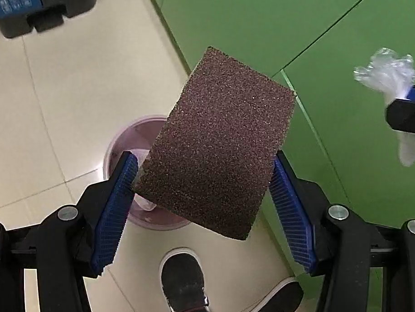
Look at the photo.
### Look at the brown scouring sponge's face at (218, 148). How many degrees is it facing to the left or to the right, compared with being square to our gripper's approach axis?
15 deg to the right

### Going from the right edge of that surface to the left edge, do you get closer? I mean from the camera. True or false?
true

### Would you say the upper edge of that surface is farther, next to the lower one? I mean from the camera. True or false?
true

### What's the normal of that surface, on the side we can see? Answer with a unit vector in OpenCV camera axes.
x=0.22, y=-0.24, z=-0.95

